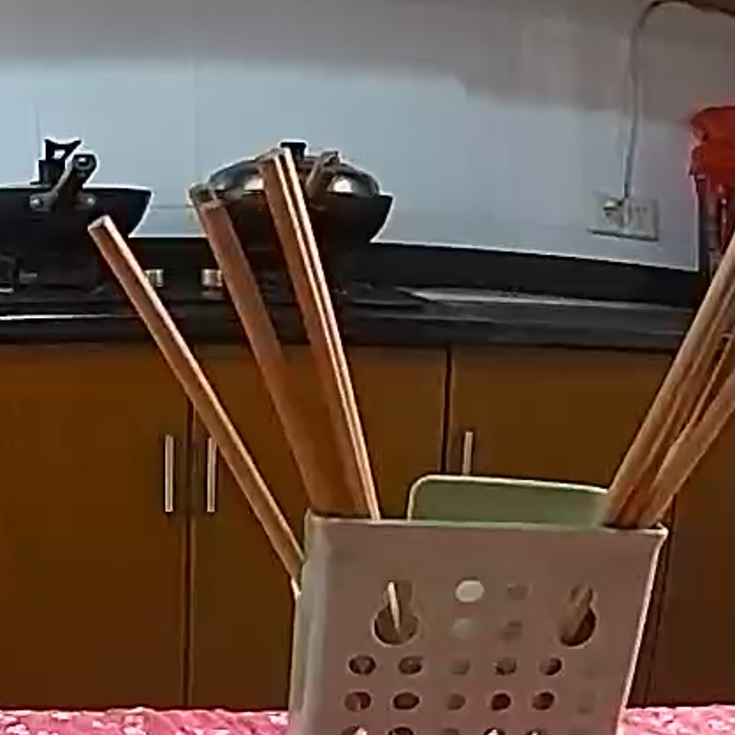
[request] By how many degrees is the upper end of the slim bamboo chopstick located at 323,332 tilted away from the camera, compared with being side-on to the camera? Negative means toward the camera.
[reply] -20
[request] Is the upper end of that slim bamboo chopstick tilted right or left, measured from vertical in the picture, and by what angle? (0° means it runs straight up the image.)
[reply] left by 14 deg
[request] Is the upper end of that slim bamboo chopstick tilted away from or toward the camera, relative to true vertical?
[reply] toward the camera
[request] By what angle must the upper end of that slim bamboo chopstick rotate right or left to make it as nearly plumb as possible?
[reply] turn it right by 16 deg
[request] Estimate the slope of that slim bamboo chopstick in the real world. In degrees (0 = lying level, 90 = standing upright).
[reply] 68 deg
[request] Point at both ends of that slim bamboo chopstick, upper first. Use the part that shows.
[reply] 272,148 and 367,518
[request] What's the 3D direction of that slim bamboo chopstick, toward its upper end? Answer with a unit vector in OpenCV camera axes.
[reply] x=-0.20, y=-0.91, z=-0.37
